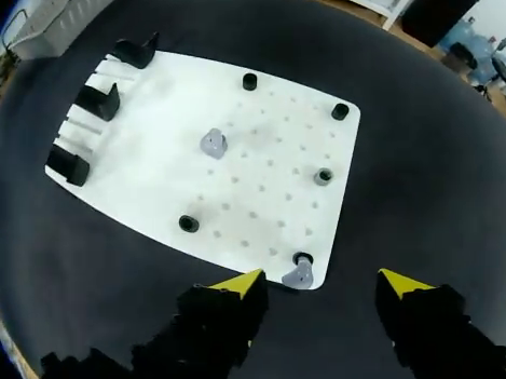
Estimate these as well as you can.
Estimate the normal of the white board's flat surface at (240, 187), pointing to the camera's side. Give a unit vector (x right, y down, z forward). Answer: (-0.01, -0.24, -0.97)
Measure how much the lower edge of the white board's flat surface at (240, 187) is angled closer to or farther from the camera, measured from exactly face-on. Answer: 14° closer
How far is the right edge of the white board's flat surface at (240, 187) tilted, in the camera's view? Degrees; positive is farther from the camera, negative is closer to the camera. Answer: -4
